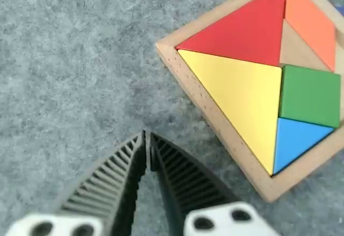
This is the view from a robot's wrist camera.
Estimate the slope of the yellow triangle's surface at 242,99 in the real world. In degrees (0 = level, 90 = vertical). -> 0 degrees
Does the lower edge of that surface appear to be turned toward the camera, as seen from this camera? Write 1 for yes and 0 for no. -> 1
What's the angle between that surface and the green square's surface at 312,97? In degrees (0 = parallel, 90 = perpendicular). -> 1 degree
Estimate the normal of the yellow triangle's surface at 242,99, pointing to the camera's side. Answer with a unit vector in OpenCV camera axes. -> [0.00, -0.22, -0.97]
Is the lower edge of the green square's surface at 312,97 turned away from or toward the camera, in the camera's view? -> toward
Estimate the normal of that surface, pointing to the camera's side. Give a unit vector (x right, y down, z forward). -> [0.00, -0.20, -0.98]
